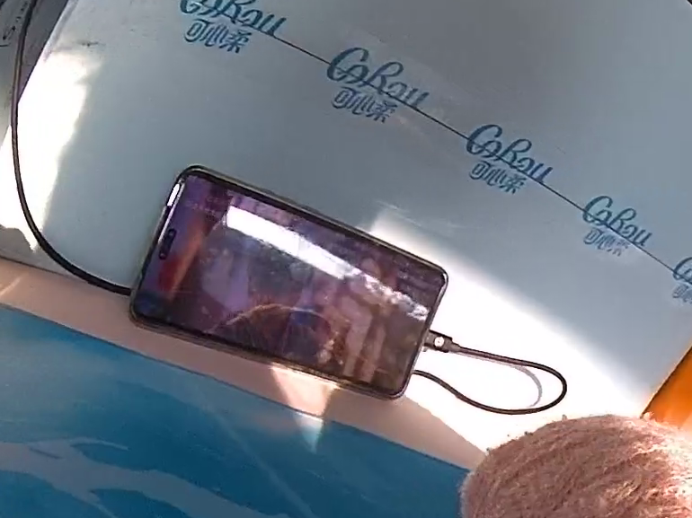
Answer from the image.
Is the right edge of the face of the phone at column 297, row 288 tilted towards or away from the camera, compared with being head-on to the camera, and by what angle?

12 deg away

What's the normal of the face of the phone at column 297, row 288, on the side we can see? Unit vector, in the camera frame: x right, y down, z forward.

(0.28, 0.02, -0.96)

